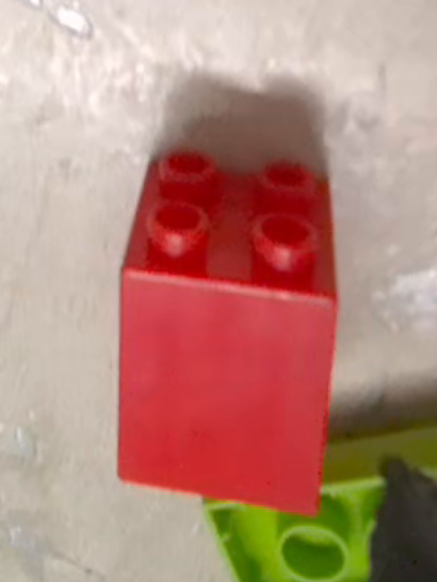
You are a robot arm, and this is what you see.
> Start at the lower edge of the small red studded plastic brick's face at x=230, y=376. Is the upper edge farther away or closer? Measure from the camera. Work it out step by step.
Normal (right, down, forward): x=-0.08, y=0.57, z=-0.82
Result: closer
